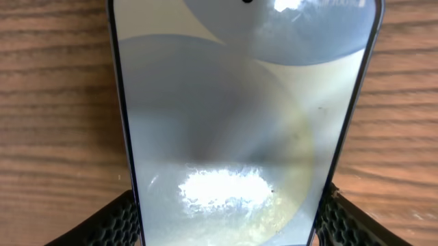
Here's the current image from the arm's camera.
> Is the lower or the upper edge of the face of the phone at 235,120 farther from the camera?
lower
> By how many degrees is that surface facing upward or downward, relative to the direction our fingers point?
up by 4°
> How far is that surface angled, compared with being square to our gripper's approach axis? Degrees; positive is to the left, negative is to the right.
1
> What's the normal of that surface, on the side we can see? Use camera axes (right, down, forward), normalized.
x=-0.03, y=0.37, z=-0.93
